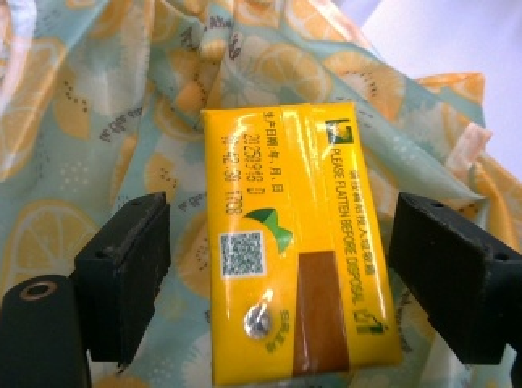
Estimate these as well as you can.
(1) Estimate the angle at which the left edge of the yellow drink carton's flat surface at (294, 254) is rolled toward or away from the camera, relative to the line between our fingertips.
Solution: Toward by 2 degrees.
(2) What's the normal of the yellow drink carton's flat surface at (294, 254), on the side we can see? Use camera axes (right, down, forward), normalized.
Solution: (0.07, -0.27, -0.96)
